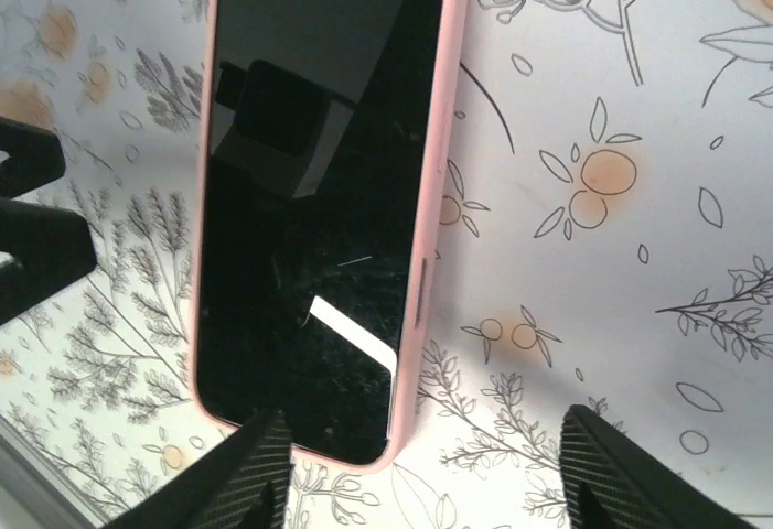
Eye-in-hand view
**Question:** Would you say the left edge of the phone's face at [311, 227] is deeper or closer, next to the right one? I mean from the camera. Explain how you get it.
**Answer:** Normal (right, down, forward): [-0.40, 0.08, -0.92]
Result: Deeper.

